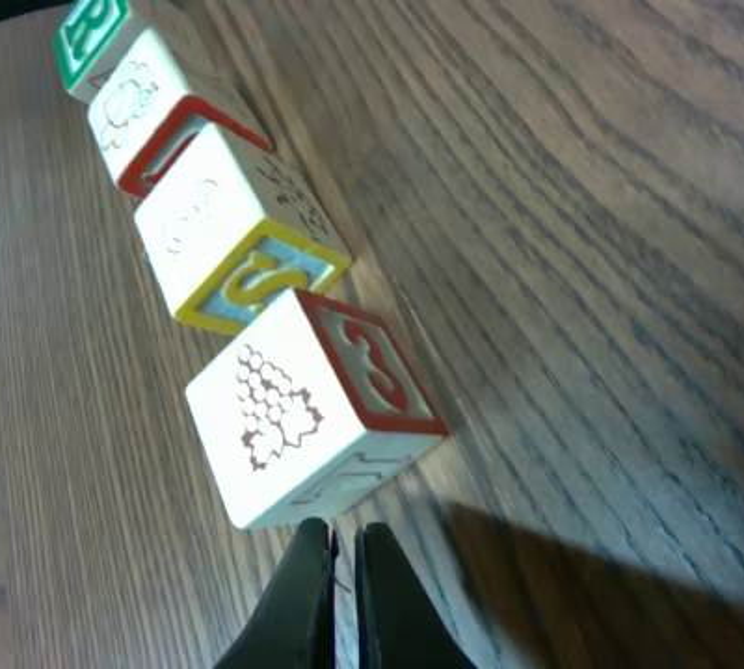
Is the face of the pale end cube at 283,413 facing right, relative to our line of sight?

no

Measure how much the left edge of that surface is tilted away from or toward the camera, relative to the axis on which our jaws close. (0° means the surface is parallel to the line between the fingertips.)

32° away

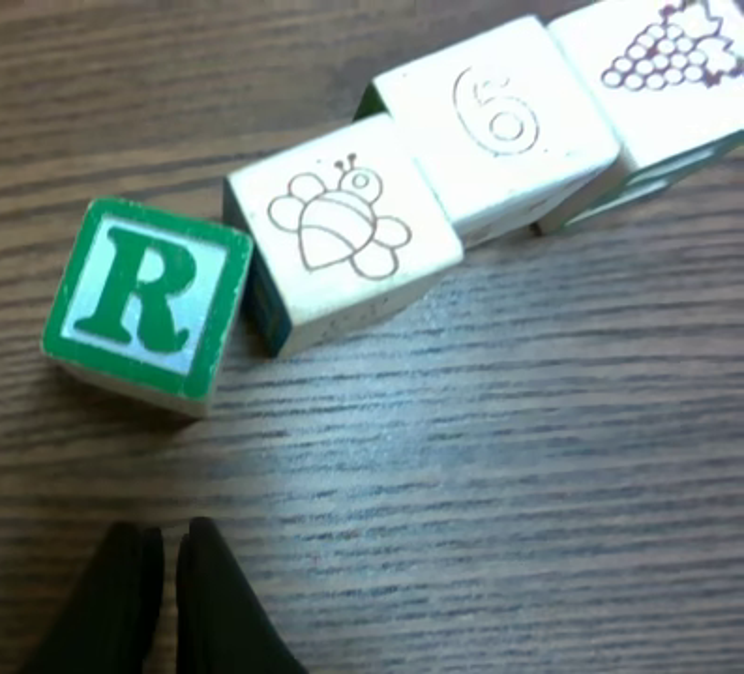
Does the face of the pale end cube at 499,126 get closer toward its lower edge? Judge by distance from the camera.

yes

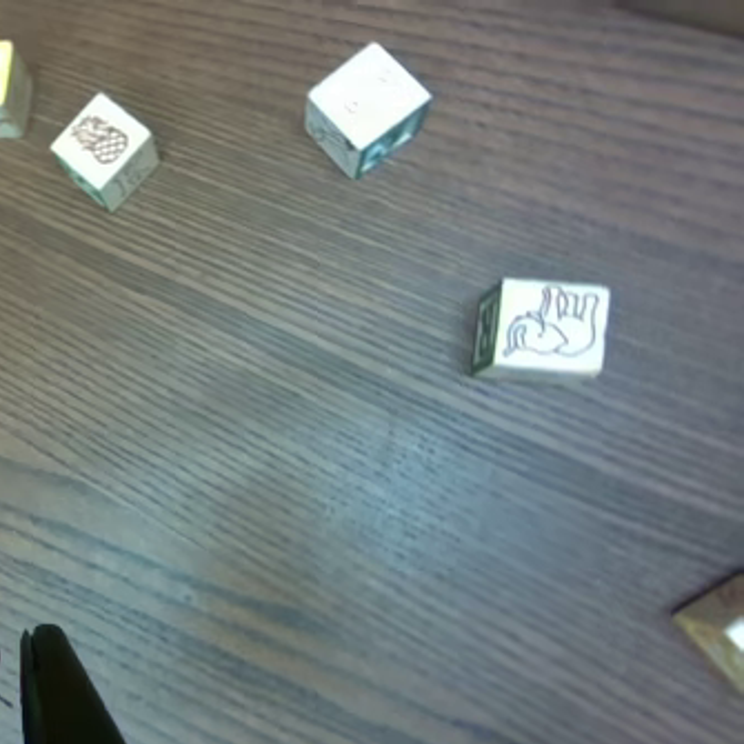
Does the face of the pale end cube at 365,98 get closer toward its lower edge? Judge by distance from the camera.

yes

